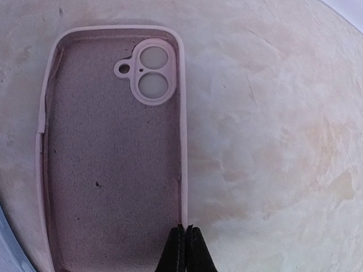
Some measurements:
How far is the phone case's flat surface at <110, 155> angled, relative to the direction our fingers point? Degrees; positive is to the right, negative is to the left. 11
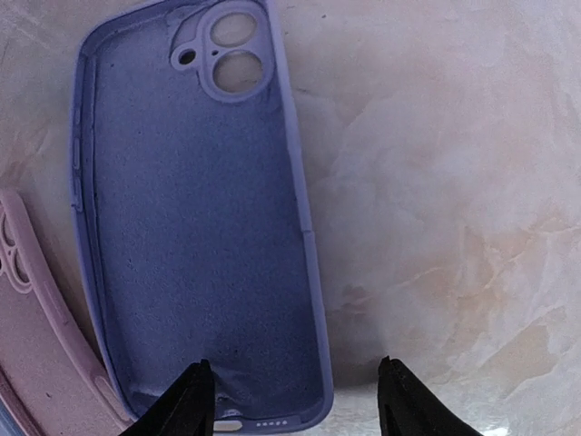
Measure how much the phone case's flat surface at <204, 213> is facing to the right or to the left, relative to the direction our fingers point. 2° left
